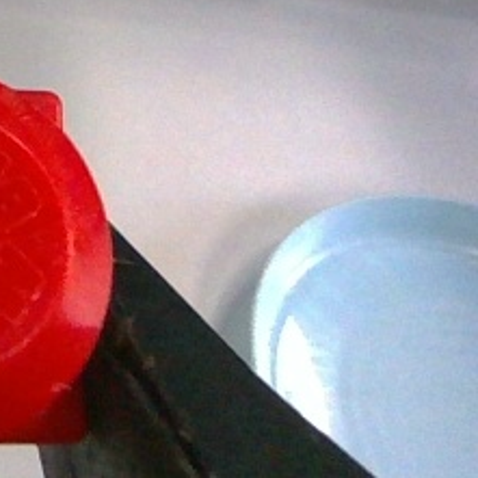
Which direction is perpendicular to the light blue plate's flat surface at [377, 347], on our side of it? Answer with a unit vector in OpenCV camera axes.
[0.39, -0.52, -0.76]
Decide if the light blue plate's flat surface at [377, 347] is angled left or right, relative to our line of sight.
Right
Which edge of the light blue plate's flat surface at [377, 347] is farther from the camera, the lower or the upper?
The upper edge
